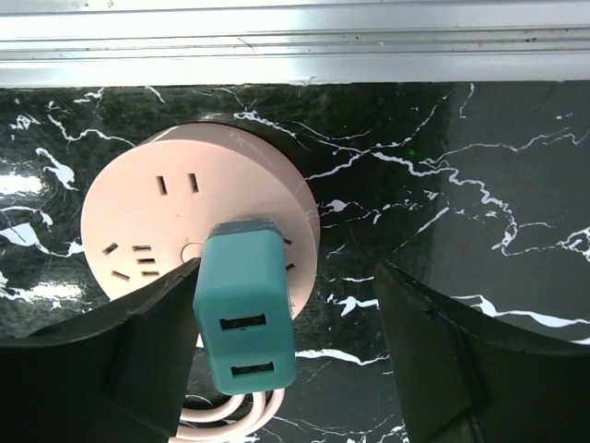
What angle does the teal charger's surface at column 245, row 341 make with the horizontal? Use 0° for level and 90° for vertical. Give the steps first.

Normal (right, down, forward): x=0.07, y=0.35, z=-0.93
Up: x=-0.08, y=0.43, z=-0.90
Result: 10 deg

